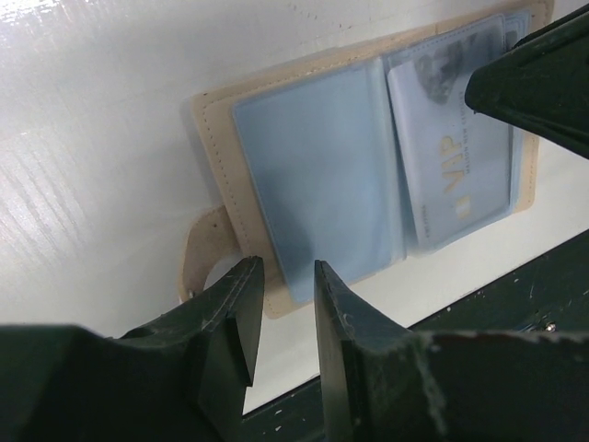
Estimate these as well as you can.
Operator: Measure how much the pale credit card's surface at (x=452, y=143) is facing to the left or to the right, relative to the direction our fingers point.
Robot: 23° right.
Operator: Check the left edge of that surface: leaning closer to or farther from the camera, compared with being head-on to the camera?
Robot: Closer.
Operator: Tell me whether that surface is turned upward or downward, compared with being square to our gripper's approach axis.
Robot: Up.
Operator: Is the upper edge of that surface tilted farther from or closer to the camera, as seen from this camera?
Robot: Closer.
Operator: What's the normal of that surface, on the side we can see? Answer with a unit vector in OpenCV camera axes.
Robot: x=0.33, y=0.39, z=-0.86
